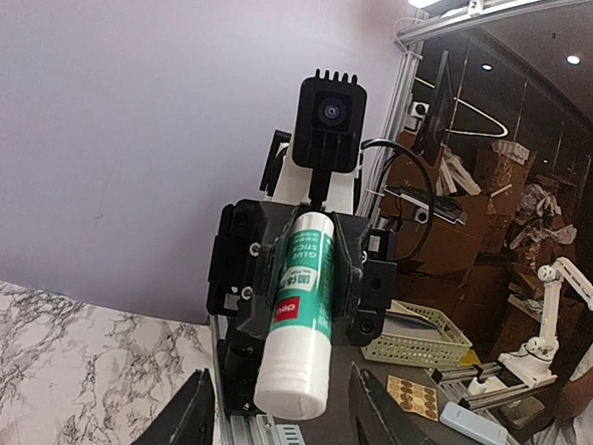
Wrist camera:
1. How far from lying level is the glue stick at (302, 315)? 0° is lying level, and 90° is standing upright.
24 deg.
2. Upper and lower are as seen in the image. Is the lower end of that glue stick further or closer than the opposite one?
Closer.
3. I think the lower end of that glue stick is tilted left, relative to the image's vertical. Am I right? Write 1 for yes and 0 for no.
1
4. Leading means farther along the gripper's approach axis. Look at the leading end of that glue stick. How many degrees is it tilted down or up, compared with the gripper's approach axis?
Up by 10 deg.
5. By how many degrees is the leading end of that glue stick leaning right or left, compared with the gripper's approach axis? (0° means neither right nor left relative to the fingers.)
Right by 10 deg.
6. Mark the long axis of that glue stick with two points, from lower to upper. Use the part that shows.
(285, 419) and (318, 212)
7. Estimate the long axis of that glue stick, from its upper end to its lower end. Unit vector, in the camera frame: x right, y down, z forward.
x=-0.13, y=0.59, z=-0.80
